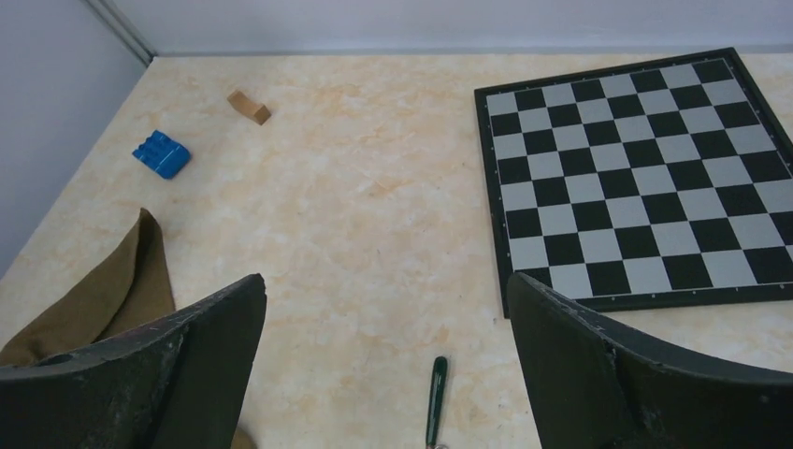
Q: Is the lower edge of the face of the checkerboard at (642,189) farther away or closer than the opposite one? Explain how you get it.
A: Normal (right, down, forward): (-0.22, -0.47, -0.86)
Result: Closer.
